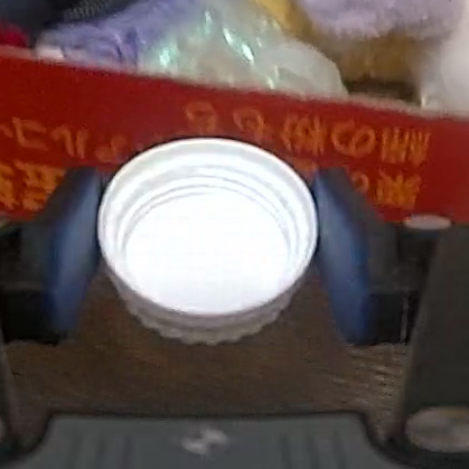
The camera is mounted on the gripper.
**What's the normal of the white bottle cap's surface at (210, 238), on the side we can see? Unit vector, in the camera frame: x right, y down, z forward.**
[0.03, -0.42, -0.91]

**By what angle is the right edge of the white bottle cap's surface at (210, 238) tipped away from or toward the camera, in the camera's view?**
0°

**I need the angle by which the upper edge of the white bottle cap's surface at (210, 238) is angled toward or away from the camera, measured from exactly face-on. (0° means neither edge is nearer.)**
25° away

